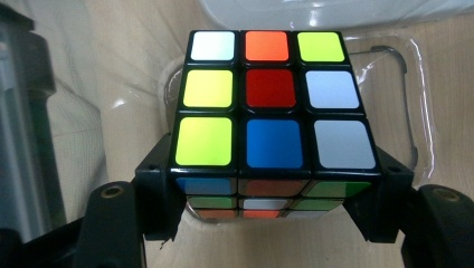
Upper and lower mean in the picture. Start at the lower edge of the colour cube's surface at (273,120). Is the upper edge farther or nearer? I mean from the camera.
farther

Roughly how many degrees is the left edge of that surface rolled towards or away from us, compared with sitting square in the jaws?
2° away

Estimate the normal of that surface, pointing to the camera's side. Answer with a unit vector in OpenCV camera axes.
[-0.02, -0.46, -0.89]

